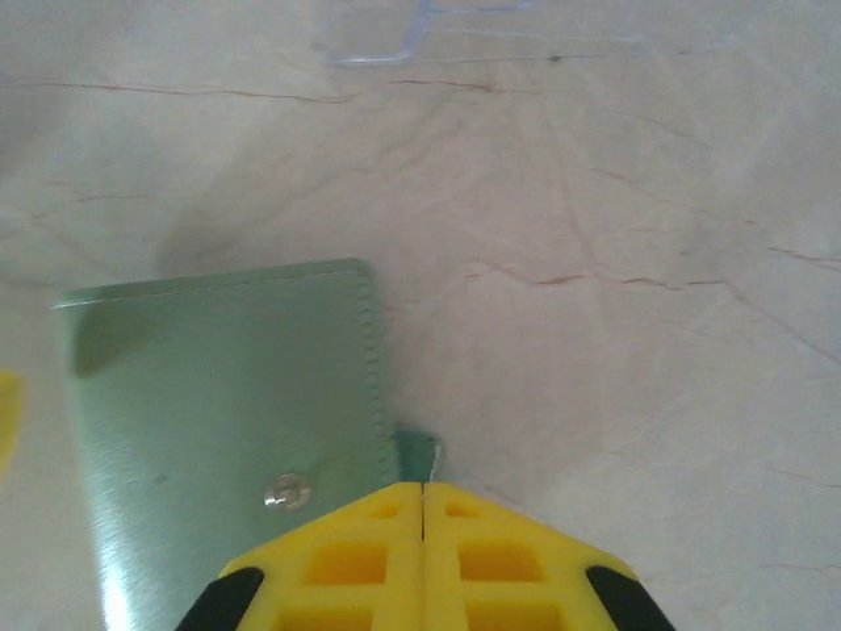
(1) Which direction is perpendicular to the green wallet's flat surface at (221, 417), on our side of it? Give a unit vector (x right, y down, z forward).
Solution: x=0.08, y=0.02, z=-1.00
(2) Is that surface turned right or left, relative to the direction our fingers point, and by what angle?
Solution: 5 degrees right
